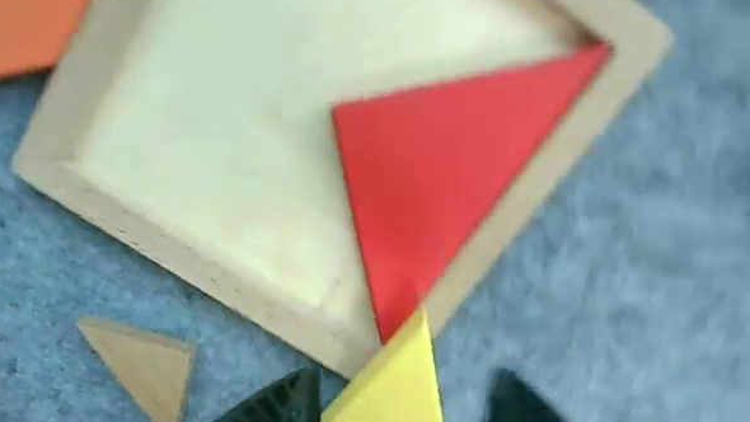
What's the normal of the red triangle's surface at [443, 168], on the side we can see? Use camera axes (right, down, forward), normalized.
(-0.01, 0.19, -0.98)
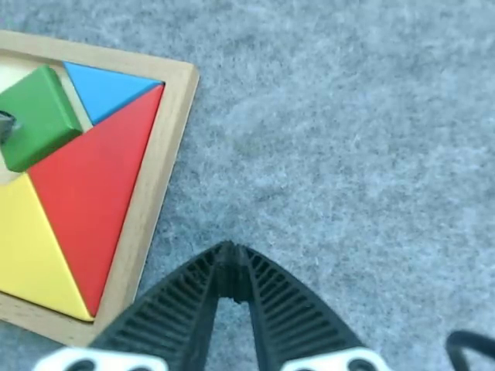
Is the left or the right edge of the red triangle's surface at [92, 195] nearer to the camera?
Right
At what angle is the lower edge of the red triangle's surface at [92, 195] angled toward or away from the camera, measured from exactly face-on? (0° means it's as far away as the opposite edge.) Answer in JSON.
{"direction": "toward", "degrees": 8}
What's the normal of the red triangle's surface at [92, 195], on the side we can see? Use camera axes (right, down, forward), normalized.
(-0.17, -0.14, -0.98)
